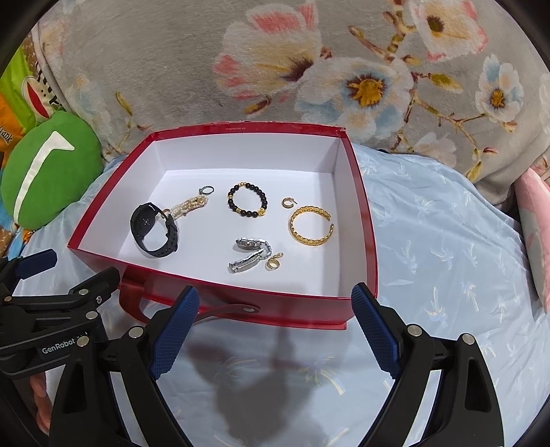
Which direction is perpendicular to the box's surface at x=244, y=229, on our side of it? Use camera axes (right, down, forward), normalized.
(-0.03, -0.61, -0.79)
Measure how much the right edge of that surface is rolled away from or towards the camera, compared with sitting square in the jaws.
towards by 1 deg
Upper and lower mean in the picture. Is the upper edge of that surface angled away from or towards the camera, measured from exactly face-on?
away
